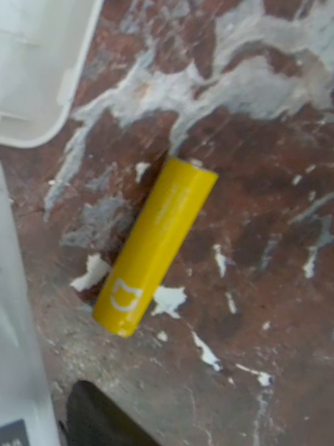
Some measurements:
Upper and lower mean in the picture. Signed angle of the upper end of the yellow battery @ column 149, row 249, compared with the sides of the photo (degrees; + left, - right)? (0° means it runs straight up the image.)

-28

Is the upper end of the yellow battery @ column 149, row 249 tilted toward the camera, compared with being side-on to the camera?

Yep

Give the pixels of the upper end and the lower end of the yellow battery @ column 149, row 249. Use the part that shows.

column 195, row 165 and column 106, row 329

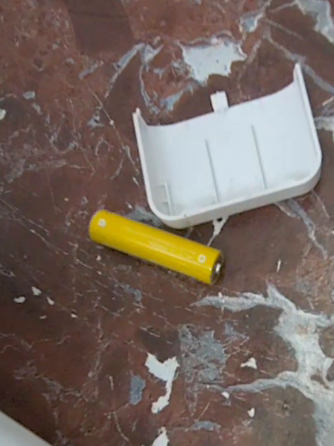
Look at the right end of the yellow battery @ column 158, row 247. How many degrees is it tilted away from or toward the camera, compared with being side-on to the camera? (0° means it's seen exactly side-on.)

Toward by 24°

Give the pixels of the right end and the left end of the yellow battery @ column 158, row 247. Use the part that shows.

column 222, row 271 and column 90, row 221

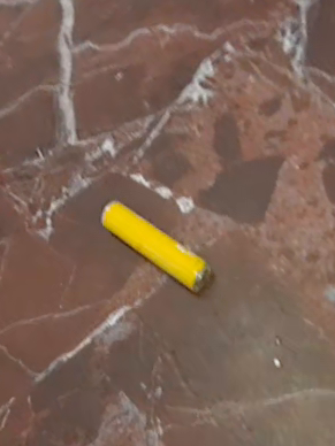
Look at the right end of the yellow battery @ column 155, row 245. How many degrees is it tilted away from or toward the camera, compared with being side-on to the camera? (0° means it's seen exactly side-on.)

Toward by 25°

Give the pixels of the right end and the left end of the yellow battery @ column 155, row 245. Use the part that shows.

column 208, row 281 and column 104, row 210

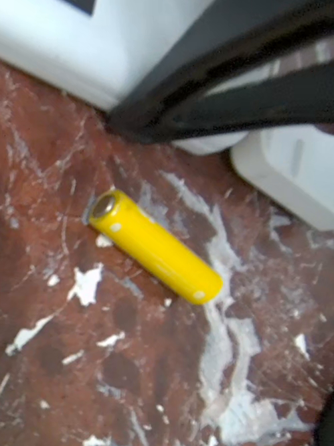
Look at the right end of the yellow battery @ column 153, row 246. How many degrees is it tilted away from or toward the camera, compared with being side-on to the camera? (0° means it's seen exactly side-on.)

Away by 37°

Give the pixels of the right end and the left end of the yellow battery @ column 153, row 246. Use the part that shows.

column 212, row 298 and column 98, row 199

